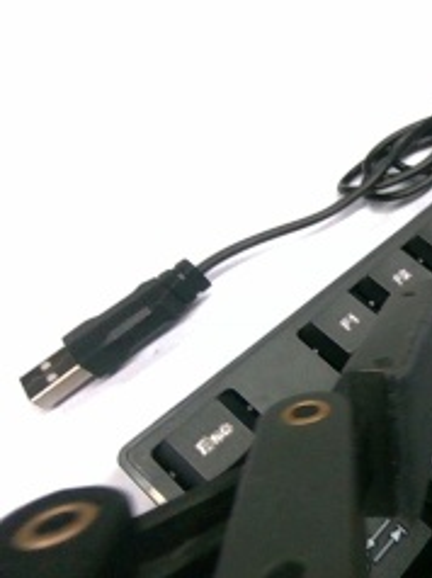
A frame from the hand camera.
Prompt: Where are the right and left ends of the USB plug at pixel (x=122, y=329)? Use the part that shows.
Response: (x=199, y=270) and (x=30, y=399)

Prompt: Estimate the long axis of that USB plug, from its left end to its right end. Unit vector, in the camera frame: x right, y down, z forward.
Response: [0.73, -0.67, 0.12]

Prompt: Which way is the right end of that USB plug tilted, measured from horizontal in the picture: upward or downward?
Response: up

